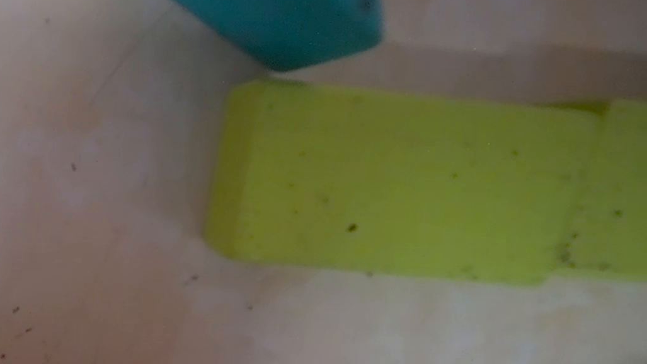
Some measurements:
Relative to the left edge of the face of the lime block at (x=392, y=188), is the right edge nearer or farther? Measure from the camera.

farther

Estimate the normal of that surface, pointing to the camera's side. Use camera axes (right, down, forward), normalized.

[0.54, 0.10, -0.84]

